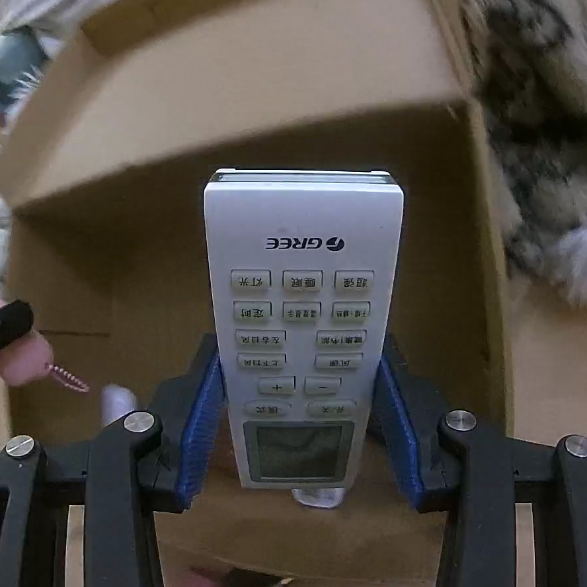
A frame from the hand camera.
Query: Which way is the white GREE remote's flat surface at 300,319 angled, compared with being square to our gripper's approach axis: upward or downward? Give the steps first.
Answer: Normal (right, down, forward): [-0.02, 0.52, -0.86]
Fingers: [0.02, -0.38, 0.93]
Result: down
